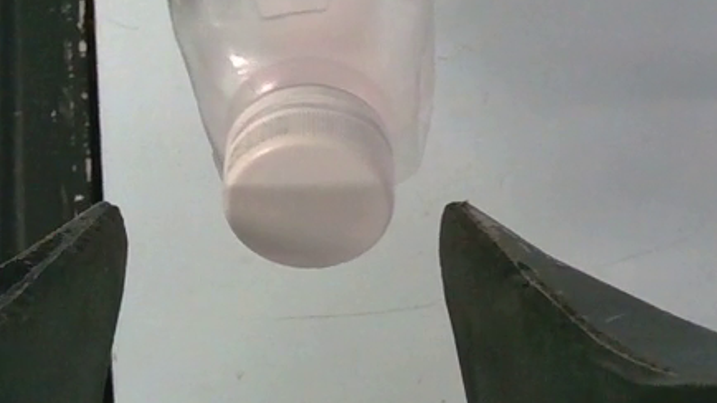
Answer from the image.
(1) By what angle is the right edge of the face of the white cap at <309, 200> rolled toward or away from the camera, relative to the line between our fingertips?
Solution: Toward by 1°.
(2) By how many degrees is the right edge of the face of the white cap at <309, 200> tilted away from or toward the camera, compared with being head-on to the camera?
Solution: 0°.
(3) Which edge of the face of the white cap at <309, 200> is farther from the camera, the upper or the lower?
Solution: Lower.
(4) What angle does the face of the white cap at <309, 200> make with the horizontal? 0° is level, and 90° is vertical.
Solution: 42°.
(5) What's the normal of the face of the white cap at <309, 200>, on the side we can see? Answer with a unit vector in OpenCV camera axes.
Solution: [0.06, 0.54, -0.84]
